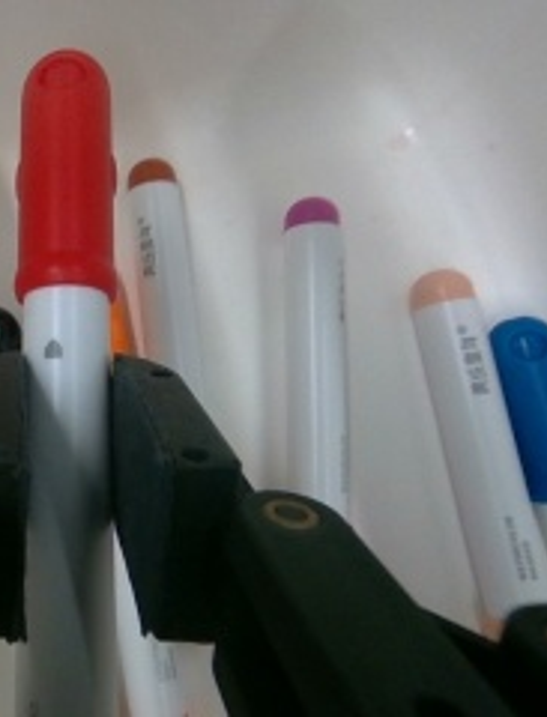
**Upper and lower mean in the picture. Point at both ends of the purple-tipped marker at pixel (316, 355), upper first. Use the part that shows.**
(309, 197) and (322, 513)

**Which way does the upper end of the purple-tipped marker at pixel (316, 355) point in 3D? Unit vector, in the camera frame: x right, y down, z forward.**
(-0.02, -0.97, 0.22)

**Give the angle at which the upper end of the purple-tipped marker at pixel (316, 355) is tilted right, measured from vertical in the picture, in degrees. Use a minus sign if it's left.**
-2

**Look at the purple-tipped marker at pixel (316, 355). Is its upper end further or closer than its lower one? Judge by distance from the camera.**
further

